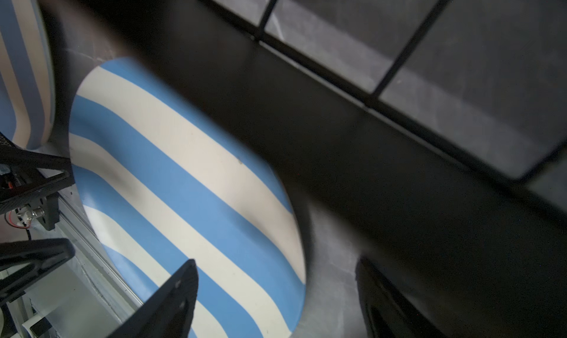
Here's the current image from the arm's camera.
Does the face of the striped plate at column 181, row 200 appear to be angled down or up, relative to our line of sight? down
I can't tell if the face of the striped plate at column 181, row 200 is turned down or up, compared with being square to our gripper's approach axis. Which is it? up
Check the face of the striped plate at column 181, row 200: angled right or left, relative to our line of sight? left
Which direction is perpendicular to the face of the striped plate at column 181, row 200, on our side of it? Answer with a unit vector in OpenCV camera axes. (-0.34, 0.35, -0.87)
